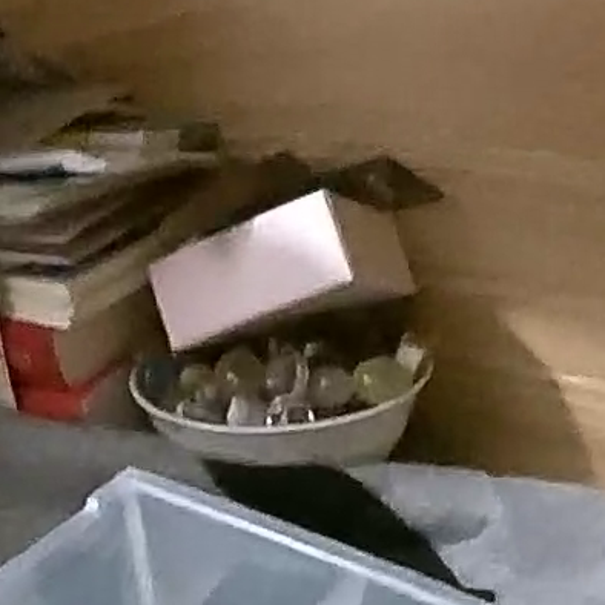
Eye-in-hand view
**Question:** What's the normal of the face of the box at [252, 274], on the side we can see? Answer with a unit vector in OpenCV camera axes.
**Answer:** [-0.39, 0.04, -0.92]

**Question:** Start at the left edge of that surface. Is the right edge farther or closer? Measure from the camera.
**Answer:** closer

